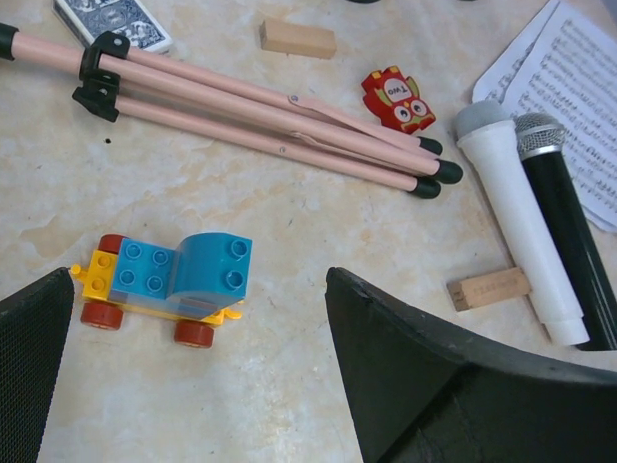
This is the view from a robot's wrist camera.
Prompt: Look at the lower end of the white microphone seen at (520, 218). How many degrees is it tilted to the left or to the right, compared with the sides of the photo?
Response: right by 22 degrees

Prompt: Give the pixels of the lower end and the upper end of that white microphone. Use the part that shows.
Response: (572, 345) and (474, 103)

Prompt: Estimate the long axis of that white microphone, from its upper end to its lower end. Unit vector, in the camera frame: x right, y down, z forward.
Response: (0.28, 0.95, -0.11)

